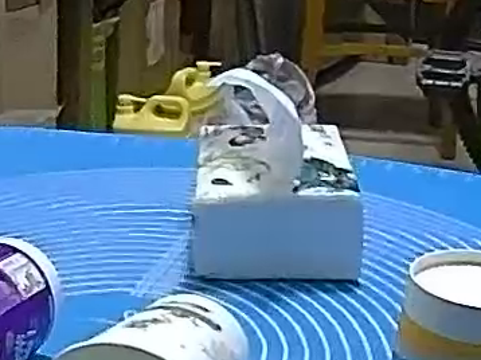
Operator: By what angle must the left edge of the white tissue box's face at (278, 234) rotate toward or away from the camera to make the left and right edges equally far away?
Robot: turn it 2° away from the camera
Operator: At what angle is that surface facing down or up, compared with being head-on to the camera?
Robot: 18° down
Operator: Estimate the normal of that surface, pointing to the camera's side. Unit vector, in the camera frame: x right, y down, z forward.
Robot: (0.00, 0.26, -0.97)
